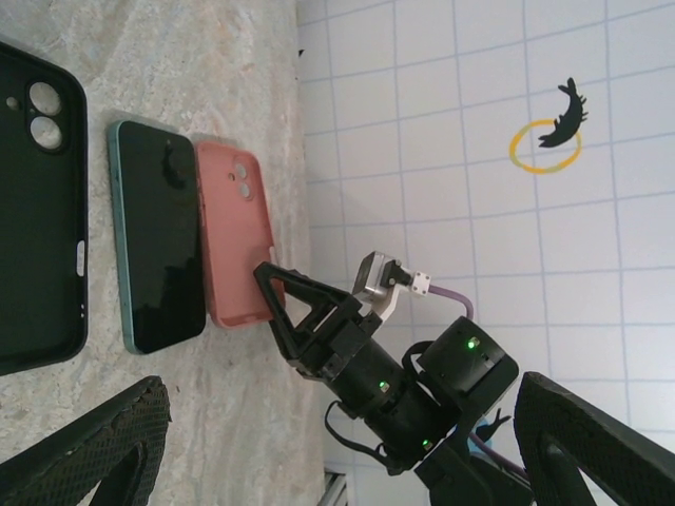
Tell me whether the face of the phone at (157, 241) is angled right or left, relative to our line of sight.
Right.
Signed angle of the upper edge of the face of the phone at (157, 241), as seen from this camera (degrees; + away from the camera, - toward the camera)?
4
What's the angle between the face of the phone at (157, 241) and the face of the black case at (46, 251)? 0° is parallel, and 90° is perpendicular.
1 deg.
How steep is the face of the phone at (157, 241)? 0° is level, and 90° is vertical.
1 deg.
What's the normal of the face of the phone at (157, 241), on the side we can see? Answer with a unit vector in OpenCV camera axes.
[0.94, -0.04, -0.34]
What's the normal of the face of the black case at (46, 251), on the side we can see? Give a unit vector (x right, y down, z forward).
[0.94, -0.05, -0.33]
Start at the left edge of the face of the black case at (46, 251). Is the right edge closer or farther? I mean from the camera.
Farther.
